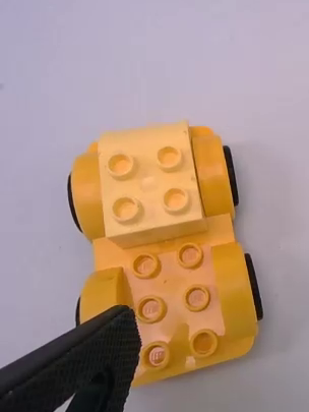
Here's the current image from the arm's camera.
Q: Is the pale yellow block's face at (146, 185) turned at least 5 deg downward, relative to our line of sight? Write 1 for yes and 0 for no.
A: 0
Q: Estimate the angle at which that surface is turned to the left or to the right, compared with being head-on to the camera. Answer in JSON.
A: {"direction": "left", "degrees": 12}
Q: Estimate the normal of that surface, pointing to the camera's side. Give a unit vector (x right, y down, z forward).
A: x=-0.18, y=-0.28, z=-0.94
